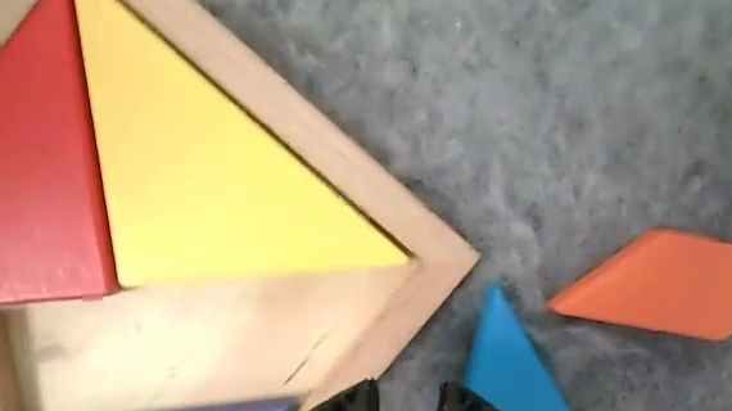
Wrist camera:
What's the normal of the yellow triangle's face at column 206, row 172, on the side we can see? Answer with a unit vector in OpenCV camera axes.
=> (0.00, -0.01, -1.00)
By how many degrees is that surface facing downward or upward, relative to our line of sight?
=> up by 3°
